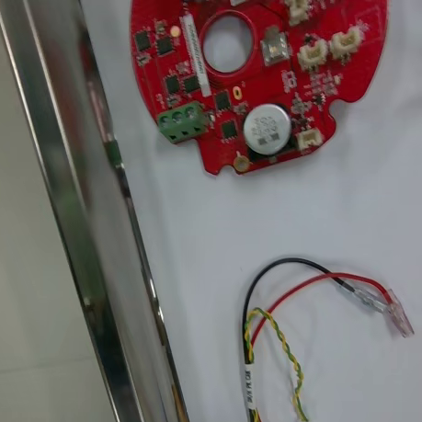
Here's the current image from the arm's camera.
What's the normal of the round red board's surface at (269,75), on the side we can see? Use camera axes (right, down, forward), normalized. x=-0.19, y=0.11, z=-0.98
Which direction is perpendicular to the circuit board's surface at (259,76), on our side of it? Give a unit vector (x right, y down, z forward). x=-0.19, y=0.11, z=-0.97
